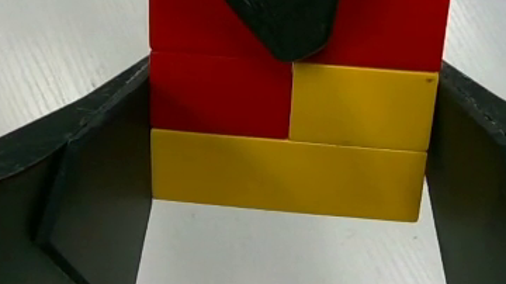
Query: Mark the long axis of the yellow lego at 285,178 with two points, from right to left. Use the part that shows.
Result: 424,190 and 147,164
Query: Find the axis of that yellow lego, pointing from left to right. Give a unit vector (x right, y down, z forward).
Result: [0.99, 0.10, -0.07]
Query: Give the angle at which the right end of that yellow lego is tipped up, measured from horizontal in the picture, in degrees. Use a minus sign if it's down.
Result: -5
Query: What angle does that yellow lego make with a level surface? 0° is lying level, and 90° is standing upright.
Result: 3°.
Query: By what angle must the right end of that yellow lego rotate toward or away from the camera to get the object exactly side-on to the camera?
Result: 0°.
